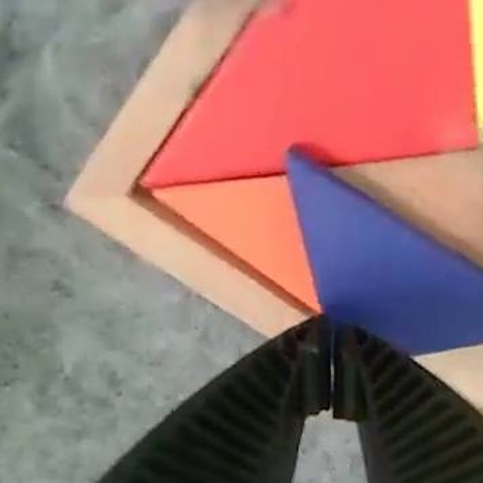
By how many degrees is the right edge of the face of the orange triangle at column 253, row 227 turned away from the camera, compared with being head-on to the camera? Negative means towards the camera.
-10

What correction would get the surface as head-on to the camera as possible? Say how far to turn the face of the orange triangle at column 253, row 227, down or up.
turn it up by 20°

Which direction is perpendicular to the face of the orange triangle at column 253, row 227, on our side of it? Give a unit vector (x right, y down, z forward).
x=-0.17, y=0.36, z=-0.92

